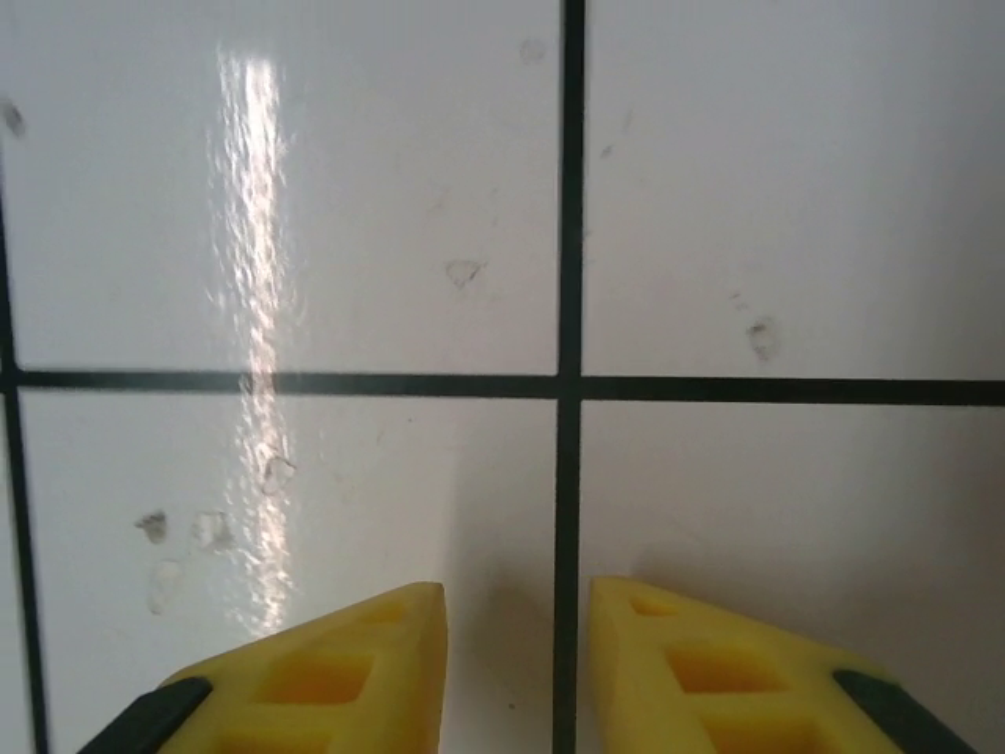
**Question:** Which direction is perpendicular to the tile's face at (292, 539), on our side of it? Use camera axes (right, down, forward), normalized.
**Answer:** x=-0.11, y=0.11, z=-0.99

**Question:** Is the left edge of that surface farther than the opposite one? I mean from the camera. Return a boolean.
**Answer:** True

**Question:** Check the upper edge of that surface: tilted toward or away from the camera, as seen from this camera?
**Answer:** Toward.

